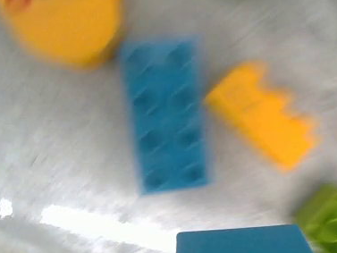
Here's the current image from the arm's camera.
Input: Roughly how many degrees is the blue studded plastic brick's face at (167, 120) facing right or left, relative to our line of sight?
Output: Right by 2 deg
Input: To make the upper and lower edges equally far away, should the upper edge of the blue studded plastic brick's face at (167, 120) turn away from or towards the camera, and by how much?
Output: Turn it away from the camera by 4 deg
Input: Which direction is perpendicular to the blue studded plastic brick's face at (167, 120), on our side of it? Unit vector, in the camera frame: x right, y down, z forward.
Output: x=0.03, y=0.09, z=-1.00
